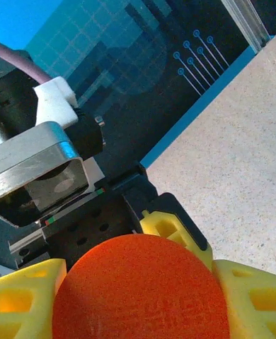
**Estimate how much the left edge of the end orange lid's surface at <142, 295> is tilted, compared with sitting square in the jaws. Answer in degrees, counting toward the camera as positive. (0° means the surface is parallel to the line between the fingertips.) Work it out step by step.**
Normal (right, down, forward): (-0.02, -0.63, -0.78)
Line between the fingertips: (1.00, -0.01, -0.01)
Result: -1

